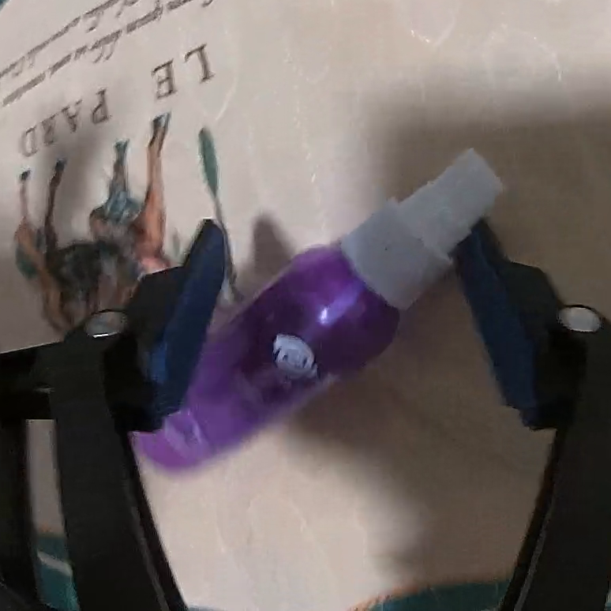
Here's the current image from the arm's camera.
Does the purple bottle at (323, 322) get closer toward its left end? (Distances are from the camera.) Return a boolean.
false

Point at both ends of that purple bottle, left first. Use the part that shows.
(148, 463) and (485, 162)

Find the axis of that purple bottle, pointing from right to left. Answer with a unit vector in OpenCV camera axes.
(-0.70, 0.66, 0.28)

